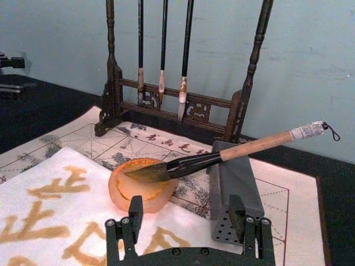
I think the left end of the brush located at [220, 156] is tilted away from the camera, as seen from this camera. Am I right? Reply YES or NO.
YES

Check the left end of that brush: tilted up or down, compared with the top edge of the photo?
down

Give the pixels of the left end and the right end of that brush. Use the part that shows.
[127, 182] and [327, 125]

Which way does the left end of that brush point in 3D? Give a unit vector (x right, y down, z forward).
x=-0.89, y=0.31, z=0.35

